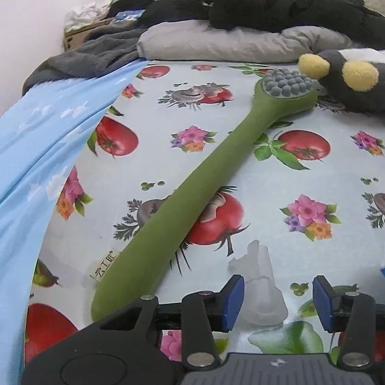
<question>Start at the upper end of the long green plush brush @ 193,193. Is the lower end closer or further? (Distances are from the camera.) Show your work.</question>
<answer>Ends: lower 101,326; upper 304,73
Axis, upper to lower (right, down, forward): x=-0.53, y=0.64, z=-0.56
Result: closer</answer>
